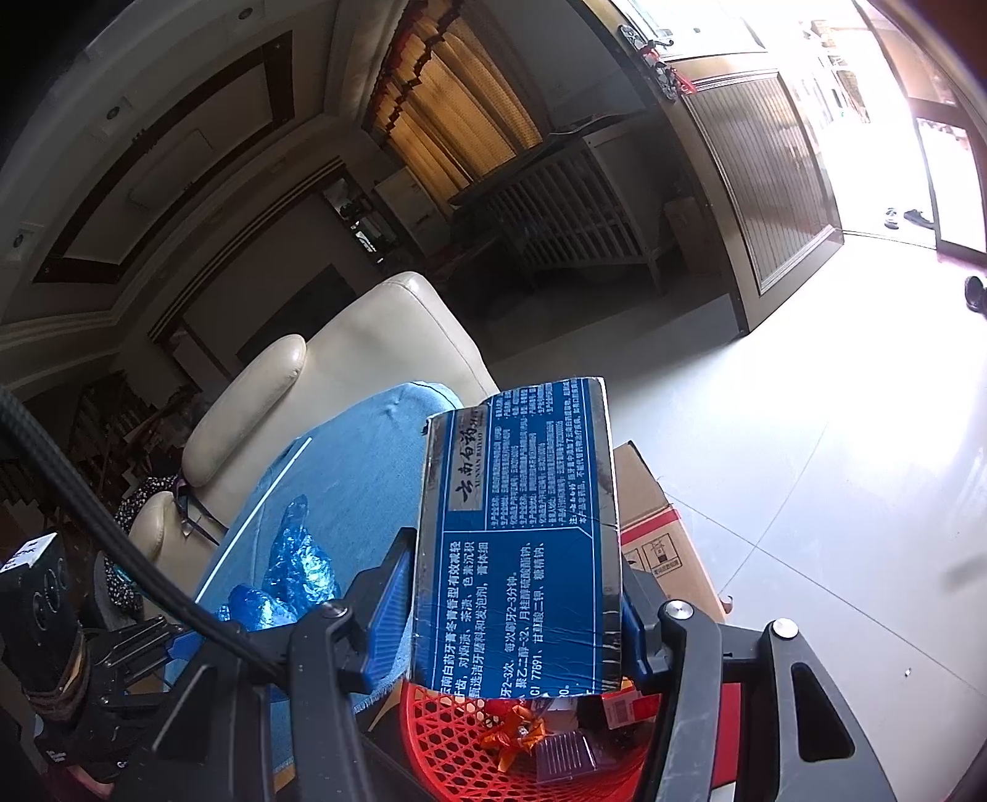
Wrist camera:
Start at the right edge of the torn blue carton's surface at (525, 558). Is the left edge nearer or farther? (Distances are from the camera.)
Farther.
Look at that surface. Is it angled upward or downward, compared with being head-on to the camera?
Up.
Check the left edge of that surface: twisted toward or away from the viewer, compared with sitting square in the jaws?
Away.
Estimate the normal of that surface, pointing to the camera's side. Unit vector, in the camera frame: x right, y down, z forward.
[-0.23, -0.56, -0.80]
